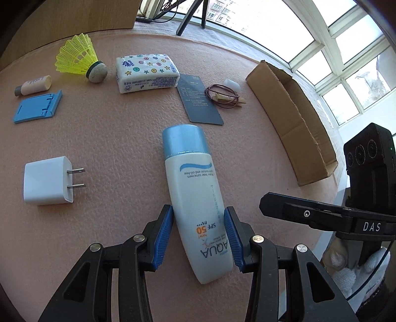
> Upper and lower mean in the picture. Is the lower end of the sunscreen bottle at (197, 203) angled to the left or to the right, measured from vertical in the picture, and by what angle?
11° right
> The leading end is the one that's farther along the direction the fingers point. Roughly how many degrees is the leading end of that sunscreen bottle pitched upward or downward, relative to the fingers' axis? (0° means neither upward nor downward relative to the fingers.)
63° up
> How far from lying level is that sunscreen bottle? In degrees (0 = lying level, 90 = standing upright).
4°
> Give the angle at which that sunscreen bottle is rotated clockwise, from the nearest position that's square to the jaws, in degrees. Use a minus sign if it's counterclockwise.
-13
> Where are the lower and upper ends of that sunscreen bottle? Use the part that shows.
(213, 282) and (182, 124)
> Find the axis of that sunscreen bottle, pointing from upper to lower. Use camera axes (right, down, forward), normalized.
[0.19, 0.95, -0.25]
